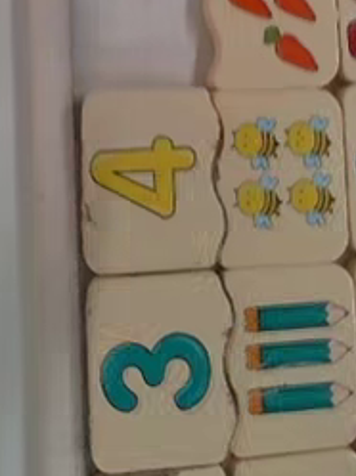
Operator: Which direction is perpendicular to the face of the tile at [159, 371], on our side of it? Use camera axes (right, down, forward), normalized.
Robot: [0.24, 0.13, -0.96]
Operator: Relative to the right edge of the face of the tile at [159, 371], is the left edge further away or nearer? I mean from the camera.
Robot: Nearer.
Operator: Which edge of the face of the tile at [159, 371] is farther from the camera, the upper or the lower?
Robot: The lower edge.
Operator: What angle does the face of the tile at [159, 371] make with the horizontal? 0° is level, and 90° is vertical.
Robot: 2 deg.
